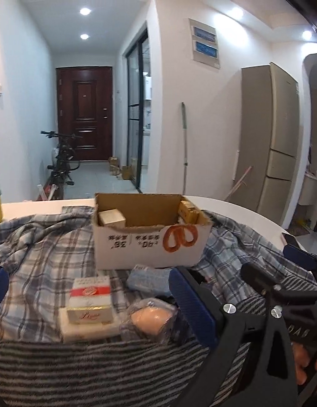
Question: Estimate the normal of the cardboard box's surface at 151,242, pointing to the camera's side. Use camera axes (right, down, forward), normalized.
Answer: (0.28, 0.39, -0.88)

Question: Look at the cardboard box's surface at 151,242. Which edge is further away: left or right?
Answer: right

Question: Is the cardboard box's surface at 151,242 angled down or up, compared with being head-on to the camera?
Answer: down

